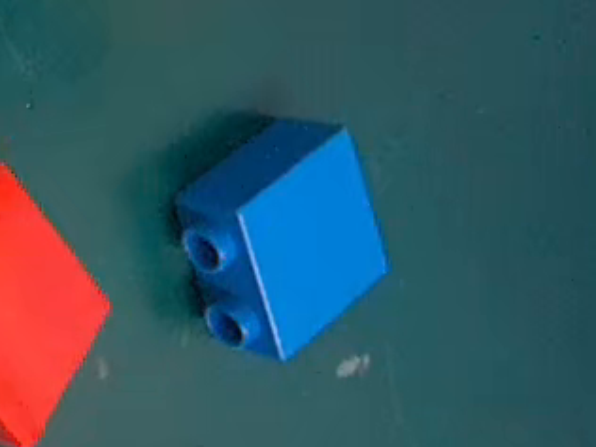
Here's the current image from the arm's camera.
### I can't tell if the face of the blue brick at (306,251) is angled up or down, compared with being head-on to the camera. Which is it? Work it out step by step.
Normal (right, down, forward): (0.82, 0.14, -0.56)
Result: down

